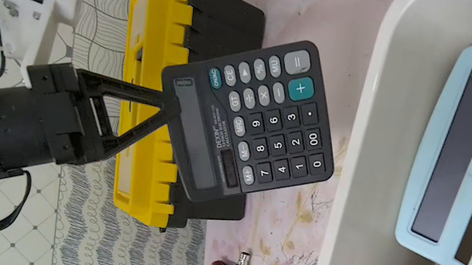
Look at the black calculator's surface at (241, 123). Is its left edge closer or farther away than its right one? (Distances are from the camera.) Farther away.
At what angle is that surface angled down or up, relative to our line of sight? Down by 7°.
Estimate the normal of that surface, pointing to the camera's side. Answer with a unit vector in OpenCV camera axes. x=-0.22, y=0.15, z=-0.97
